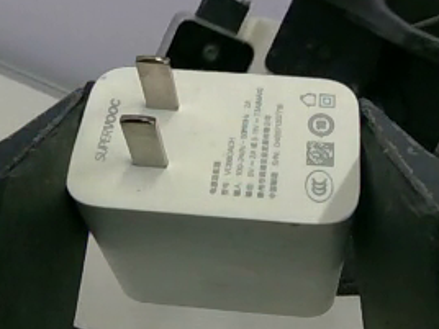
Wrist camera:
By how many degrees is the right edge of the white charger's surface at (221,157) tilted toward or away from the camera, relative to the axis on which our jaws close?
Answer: toward the camera by 2 degrees
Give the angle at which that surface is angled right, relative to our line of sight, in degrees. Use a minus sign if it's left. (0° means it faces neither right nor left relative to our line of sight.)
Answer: -5
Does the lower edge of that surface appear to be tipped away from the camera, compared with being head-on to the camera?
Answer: no
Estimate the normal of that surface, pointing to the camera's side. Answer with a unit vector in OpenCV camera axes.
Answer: [-0.08, -0.49, -0.87]
